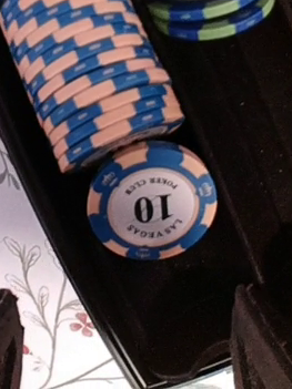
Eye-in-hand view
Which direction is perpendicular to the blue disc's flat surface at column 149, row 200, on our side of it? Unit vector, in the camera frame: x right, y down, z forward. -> (0.08, 0.40, -0.91)
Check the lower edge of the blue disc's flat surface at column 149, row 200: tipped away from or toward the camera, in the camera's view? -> Away.
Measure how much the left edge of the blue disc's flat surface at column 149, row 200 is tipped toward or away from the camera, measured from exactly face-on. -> 5° toward.
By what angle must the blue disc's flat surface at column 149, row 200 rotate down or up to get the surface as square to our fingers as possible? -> Turn it 13° down.
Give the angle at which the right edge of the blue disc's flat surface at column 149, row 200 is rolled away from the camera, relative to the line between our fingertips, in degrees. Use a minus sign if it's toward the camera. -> 2
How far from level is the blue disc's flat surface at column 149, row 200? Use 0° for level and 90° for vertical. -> 13°.
